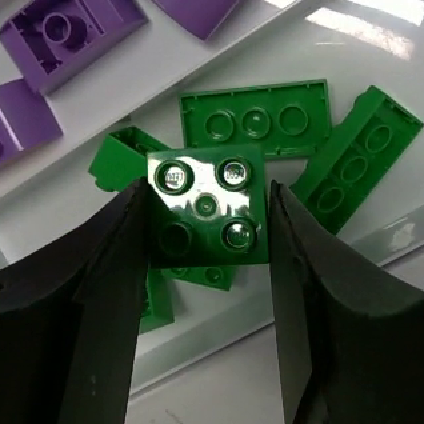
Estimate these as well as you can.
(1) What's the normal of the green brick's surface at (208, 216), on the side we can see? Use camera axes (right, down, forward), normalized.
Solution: [-0.09, 0.14, -0.99]
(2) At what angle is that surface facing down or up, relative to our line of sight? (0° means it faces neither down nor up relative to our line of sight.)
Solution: 9° down.
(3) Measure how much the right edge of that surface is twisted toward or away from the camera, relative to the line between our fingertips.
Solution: 3° toward.
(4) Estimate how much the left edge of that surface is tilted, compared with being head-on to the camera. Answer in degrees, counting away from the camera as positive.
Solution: 5
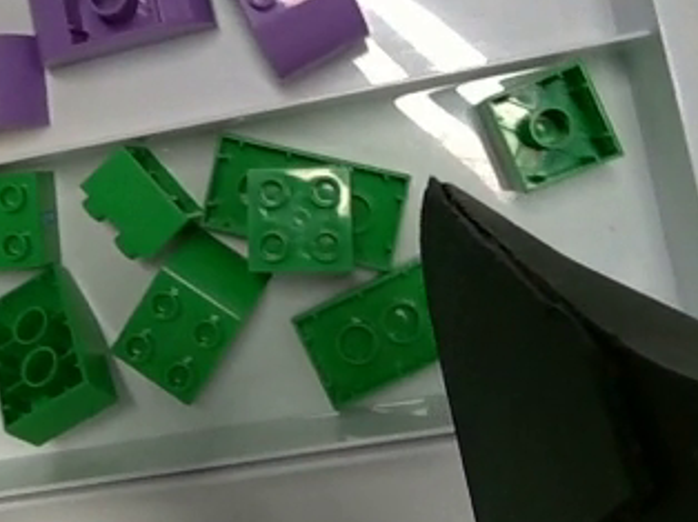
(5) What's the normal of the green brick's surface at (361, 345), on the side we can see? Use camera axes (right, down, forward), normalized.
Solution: [-0.05, 0.11, -0.99]
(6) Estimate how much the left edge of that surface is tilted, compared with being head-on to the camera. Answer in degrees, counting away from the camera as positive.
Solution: 2
